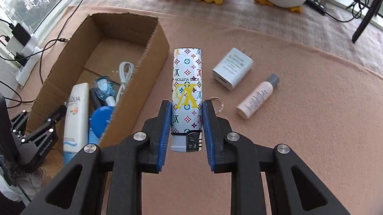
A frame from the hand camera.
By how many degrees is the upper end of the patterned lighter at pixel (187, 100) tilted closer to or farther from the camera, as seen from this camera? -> 8° farther from the camera
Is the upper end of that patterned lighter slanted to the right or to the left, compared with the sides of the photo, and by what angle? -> 3° to the right
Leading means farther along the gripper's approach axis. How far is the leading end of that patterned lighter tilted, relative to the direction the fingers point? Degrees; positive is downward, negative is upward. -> -55
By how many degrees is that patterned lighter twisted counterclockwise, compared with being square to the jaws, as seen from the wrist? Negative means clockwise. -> -4
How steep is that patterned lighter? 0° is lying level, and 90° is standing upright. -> 11°
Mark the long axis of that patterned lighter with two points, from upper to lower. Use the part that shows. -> (189, 47) and (183, 151)
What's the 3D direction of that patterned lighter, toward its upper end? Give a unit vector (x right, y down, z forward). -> x=0.05, y=-1.00, z=0.09
